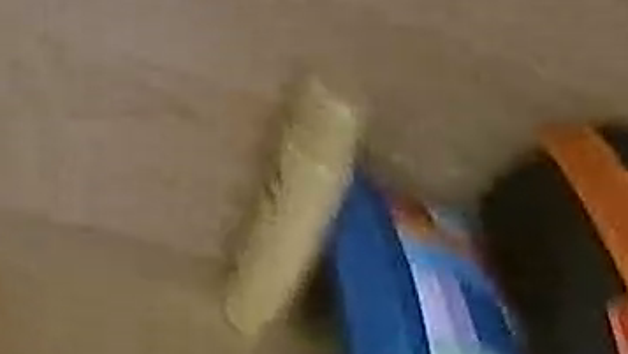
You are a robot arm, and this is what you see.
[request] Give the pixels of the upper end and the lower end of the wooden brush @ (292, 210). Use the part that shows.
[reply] (338, 85) and (240, 334)
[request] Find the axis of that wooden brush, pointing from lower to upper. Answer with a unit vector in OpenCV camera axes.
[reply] (0.37, -0.85, -0.37)
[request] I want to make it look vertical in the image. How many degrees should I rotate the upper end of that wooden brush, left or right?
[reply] Turn it 22 degrees left.
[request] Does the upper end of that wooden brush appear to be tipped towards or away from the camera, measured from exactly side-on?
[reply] Towards.
